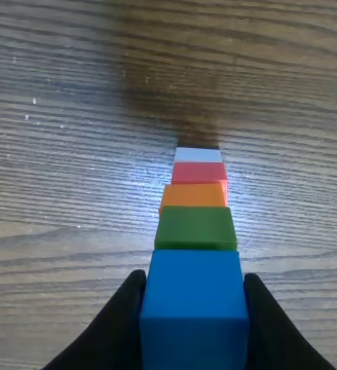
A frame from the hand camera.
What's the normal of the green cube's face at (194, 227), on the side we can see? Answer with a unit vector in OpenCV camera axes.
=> [-0.05, -0.91, -0.41]
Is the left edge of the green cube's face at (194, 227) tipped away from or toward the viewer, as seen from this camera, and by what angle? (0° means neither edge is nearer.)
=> 2° away
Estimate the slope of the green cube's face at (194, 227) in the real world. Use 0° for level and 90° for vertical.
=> 86°
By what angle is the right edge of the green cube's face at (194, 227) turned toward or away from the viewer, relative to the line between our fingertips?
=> 2° toward
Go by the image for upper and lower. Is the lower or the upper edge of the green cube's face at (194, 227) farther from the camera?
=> upper
